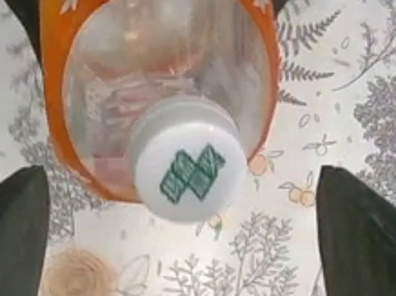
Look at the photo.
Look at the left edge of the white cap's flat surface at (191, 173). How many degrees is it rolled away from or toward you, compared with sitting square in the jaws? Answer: Toward by 6°
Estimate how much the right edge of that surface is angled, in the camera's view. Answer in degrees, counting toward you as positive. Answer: -6
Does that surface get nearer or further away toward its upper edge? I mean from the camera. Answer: Nearer
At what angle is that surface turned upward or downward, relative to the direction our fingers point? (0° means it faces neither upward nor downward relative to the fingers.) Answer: Up by 30°
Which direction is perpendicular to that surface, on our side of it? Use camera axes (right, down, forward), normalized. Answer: (0.11, 0.42, -0.90)
